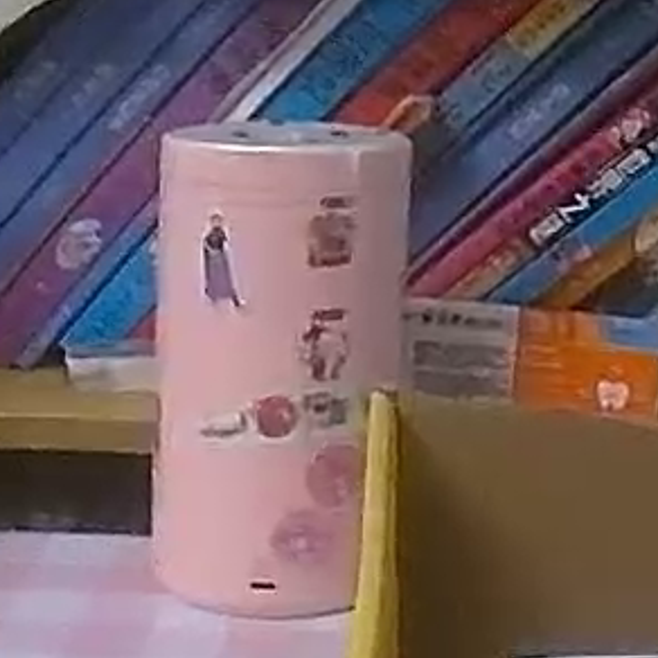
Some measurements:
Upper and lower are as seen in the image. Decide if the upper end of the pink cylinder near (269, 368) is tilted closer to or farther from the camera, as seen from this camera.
Closer.

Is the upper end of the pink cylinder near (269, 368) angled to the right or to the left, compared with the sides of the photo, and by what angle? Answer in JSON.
{"direction": "right", "degrees": 3}

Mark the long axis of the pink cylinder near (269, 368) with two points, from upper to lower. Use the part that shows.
(284, 122) and (258, 615)

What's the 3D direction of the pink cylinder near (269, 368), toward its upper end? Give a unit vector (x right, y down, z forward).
(0.06, -0.98, -0.20)

